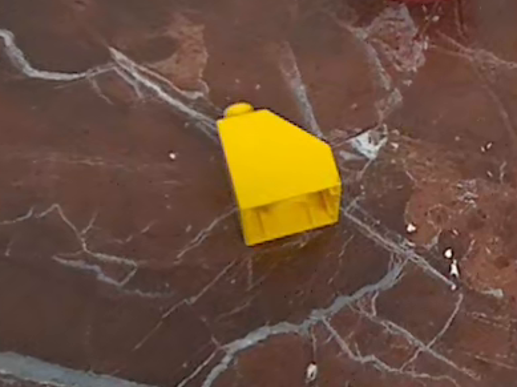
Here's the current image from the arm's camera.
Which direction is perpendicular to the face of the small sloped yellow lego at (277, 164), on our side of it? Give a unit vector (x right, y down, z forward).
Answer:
(-0.04, -0.38, -0.93)
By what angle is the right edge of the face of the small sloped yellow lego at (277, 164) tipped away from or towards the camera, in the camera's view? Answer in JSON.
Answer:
{"direction": "towards", "degrees": 1}
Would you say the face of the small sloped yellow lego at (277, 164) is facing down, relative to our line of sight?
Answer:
no
